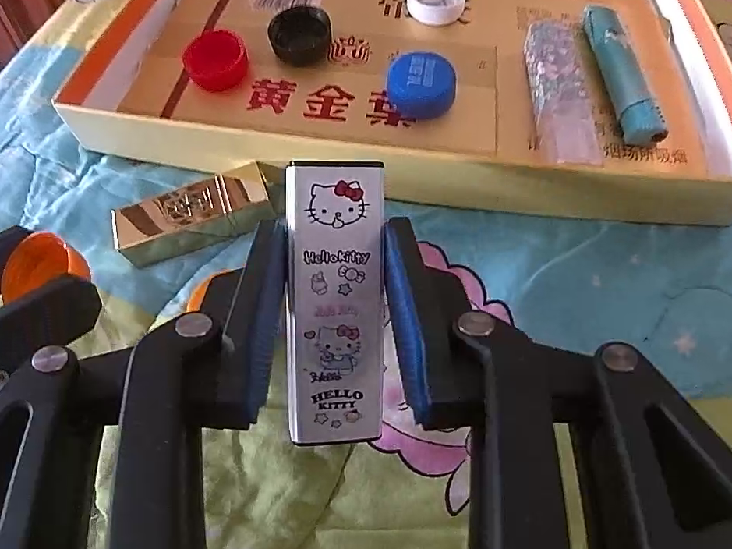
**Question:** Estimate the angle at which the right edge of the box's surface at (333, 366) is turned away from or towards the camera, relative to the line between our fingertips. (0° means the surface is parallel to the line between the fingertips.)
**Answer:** 6° away from the camera.

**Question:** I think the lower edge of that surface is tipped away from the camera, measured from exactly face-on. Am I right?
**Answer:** Yes.

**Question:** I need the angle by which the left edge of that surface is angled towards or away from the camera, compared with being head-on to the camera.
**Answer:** 6° towards the camera.

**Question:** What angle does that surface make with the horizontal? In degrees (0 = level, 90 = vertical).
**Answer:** 36°.

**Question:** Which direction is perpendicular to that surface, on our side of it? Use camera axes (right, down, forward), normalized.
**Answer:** (0.17, 0.20, -0.97)

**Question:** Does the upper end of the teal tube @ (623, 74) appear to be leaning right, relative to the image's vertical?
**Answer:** No.

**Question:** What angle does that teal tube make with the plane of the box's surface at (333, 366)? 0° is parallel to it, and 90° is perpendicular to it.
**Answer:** 30°.

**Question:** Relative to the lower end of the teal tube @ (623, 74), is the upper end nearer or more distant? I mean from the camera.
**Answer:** More distant.

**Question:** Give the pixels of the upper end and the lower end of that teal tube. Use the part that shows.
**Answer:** (592, 3) and (649, 146)

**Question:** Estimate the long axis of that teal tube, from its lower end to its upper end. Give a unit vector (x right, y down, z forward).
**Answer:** (0.05, -0.94, 0.34)

